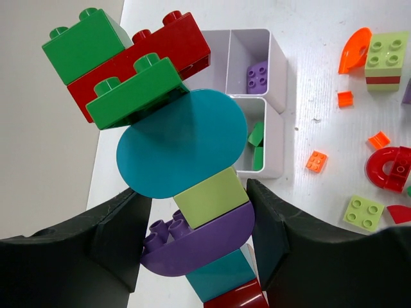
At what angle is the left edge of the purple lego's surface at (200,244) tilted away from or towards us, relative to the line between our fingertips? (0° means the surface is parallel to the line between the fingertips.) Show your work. Normal (right, down, forward): (0.04, 0.16, -0.99)
Line between the fingertips: (1.00, -0.01, -0.01)
Result: Towards by 3 deg
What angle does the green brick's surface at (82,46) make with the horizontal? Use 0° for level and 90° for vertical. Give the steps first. Normal (right, down, forward): (-0.01, 0.18, -0.98)
Up: (-0.57, -0.19, -0.80)
Result: 41 deg
